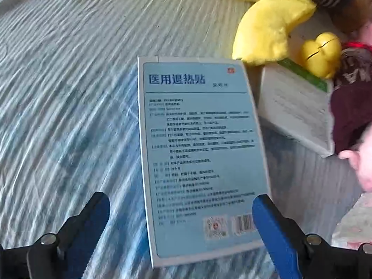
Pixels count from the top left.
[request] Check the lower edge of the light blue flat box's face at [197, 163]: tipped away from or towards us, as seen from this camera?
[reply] Towards
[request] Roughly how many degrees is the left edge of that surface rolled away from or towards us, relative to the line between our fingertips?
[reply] 9° towards
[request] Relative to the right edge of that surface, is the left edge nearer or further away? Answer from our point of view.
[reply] Nearer
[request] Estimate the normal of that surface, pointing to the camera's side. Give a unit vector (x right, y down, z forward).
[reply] [0.20, -0.28, -0.94]
